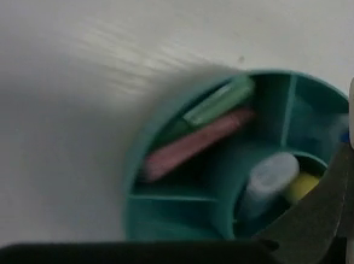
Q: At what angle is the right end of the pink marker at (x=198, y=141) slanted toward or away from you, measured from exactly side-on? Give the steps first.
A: Ends: right (x=252, y=109); left (x=139, y=175)
Axis, left to right (right, down, forward): (0.74, -0.42, 0.53)
Result: Away by 34 degrees
